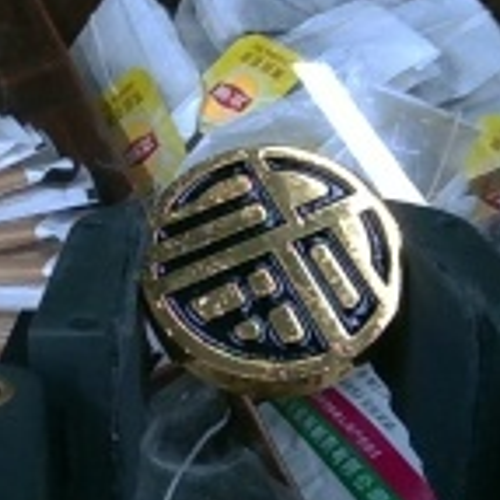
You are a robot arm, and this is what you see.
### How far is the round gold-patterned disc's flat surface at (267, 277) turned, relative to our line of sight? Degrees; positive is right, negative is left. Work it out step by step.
Normal (right, down, forward): [-0.07, -0.50, -0.86]
Result: -3

